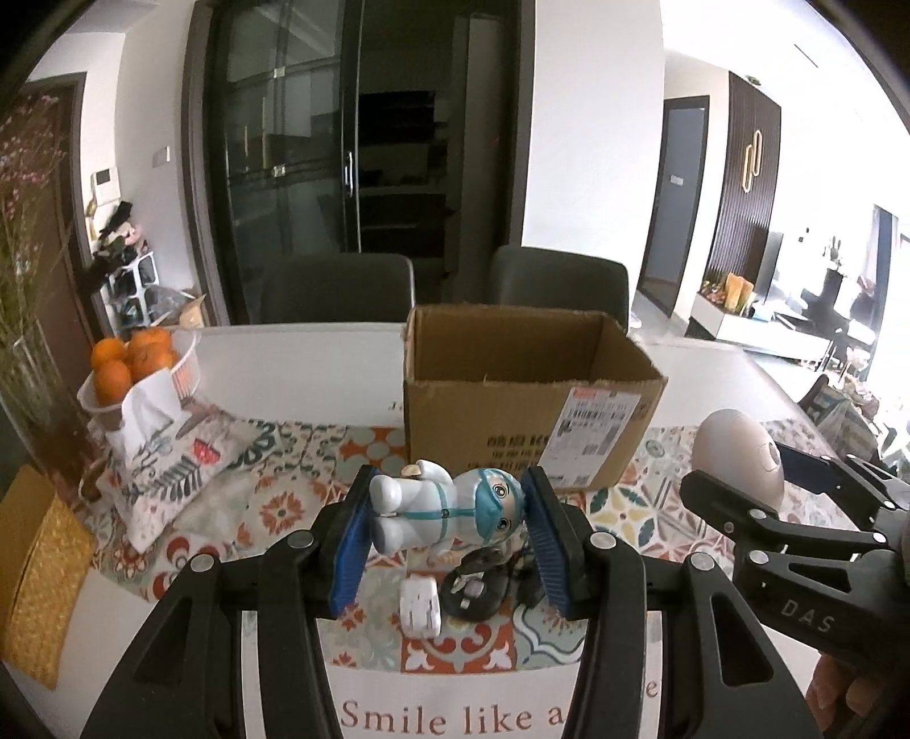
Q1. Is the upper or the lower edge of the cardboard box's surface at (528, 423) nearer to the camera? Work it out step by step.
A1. Normal (right, down, forward): [0.05, 0.55, -0.83]
Result: Upper.

